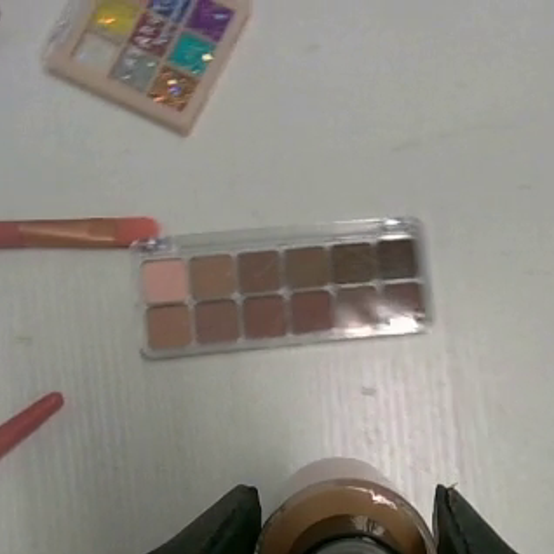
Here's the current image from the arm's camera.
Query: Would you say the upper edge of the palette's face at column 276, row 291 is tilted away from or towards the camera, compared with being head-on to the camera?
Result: away
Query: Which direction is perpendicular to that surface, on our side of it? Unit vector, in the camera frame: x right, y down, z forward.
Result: [-0.03, -0.31, -0.95]
